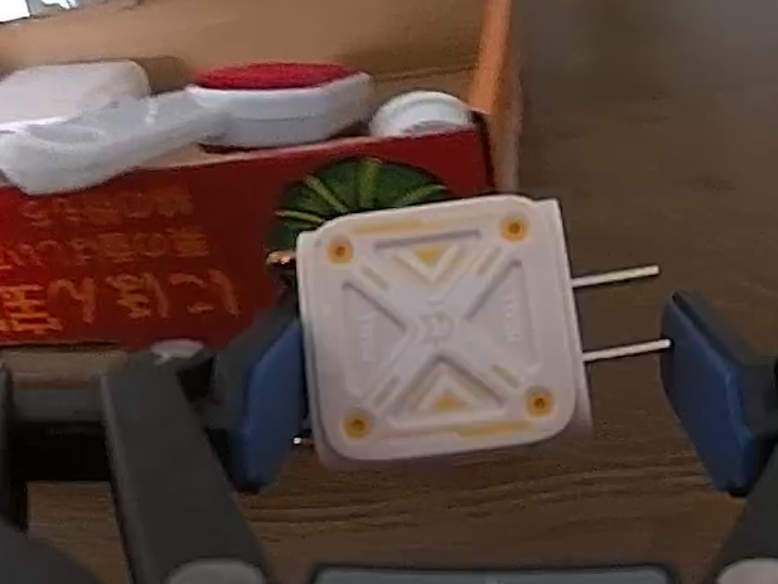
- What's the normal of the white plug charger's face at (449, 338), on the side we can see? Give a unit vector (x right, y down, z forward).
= x=-0.09, y=-0.22, z=-0.97
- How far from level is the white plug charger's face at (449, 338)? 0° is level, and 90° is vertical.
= 43 degrees
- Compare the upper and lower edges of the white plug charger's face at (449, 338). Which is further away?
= Upper
